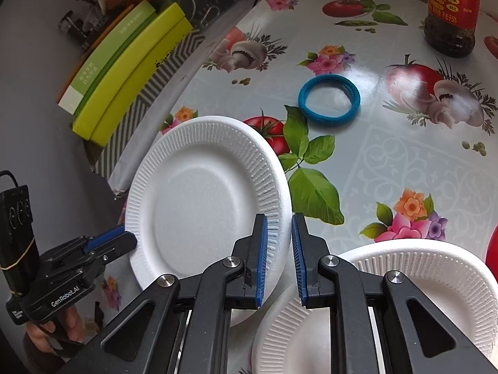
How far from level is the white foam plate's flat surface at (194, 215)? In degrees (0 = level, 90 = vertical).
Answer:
3 degrees
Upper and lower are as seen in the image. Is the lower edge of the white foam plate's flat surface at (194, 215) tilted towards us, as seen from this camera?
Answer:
yes
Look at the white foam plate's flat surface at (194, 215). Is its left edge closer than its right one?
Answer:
no
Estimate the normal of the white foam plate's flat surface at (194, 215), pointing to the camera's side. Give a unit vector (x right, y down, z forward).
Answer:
x=-0.47, y=-0.26, z=-0.85
